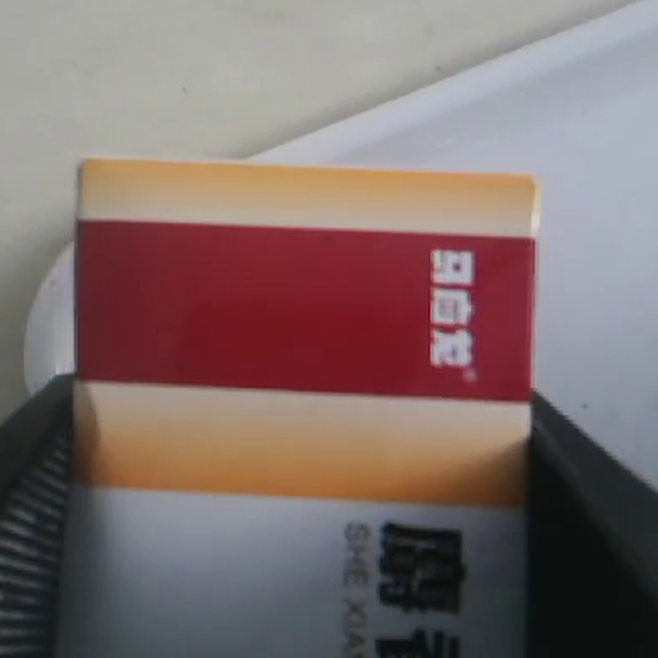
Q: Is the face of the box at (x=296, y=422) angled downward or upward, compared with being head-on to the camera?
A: downward
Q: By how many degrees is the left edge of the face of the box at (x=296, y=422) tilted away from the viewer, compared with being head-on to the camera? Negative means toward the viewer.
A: 2
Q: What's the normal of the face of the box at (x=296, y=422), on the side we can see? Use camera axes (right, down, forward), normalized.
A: (0.00, 0.07, -1.00)
